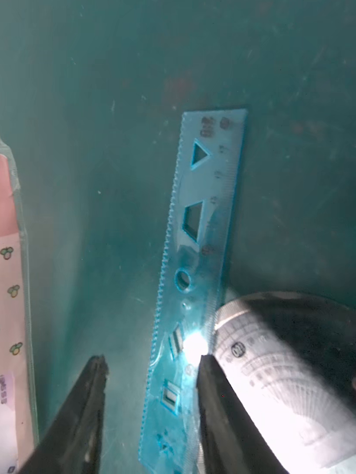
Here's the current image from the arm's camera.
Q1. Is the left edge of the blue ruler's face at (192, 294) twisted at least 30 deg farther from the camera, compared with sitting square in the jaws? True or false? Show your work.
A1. Normal (right, down, forward): [-0.52, 0.02, -0.86]
Line between the fingertips: [0.99, 0.00, 0.12]
Result: true

